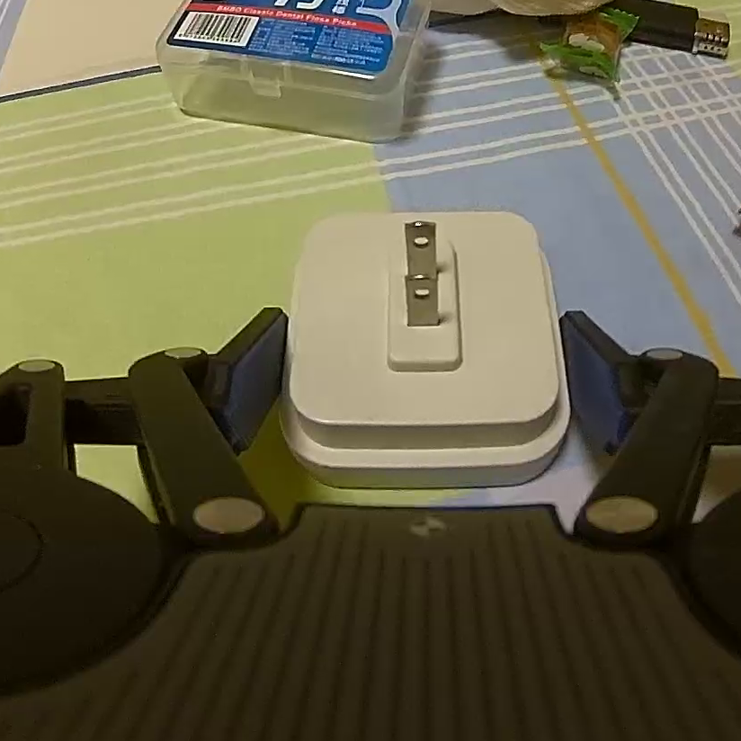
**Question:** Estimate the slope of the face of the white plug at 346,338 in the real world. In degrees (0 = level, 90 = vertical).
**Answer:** 2 degrees

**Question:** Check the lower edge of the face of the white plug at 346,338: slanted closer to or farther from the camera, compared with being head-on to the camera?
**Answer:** closer

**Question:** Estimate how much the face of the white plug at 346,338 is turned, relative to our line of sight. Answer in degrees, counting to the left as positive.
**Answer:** 7

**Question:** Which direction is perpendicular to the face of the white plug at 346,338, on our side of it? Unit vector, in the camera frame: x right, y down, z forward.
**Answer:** [-0.08, -0.42, -0.91]

